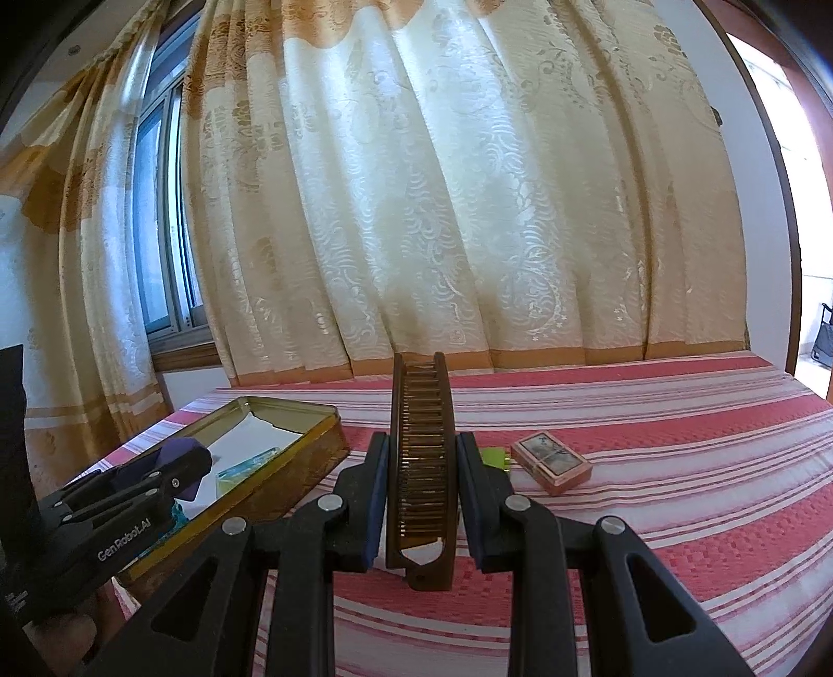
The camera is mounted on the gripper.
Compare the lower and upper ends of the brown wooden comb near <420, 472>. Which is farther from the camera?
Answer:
the upper end
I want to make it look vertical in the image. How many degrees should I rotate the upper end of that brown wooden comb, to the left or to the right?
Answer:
turn it to the left by 2°
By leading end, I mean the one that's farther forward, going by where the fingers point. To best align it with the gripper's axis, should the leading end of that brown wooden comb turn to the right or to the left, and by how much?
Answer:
turn it to the left by 2°
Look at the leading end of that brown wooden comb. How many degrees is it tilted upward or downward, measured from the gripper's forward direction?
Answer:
upward by 33°
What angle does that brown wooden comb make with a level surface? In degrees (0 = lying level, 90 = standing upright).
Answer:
30°
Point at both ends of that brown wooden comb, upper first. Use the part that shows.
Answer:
<423, 352> and <417, 590>
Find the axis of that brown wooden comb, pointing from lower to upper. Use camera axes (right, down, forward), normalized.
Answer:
[0.03, -0.70, 0.72]
